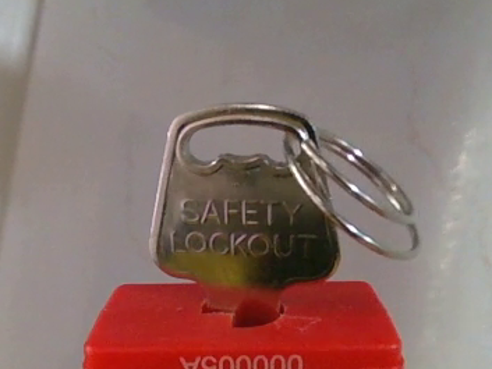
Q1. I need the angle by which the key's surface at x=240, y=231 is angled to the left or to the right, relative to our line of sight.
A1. 7 deg left

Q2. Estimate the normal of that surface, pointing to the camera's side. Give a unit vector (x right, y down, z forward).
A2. x=-0.11, y=-0.19, z=-0.98

